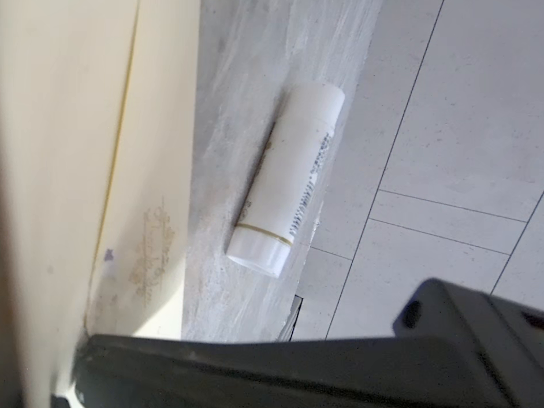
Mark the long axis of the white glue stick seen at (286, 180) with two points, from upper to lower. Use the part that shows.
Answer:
(322, 82) and (253, 270)
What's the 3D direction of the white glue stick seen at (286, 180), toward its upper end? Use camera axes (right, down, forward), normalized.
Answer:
x=0.32, y=-0.91, z=0.26
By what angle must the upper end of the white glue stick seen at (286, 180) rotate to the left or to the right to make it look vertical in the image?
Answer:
turn it to the left by 20°
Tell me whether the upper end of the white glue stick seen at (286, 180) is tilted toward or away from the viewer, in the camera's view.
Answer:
away from the viewer
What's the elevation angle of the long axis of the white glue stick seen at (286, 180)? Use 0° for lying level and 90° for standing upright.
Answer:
0°
